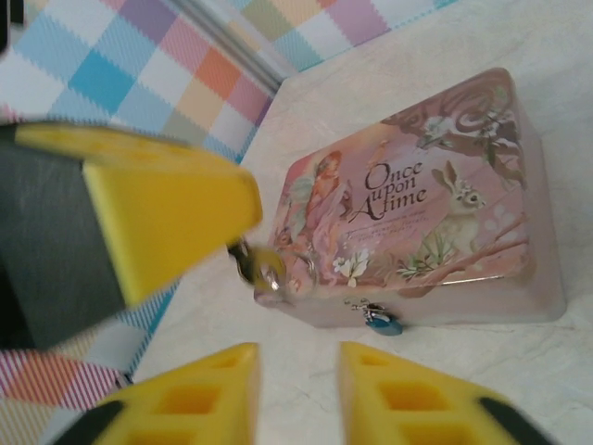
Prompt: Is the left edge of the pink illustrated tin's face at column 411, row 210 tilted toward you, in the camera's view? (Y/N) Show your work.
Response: Normal (right, down, forward): x=-0.69, y=-0.47, z=-0.56
Result: N

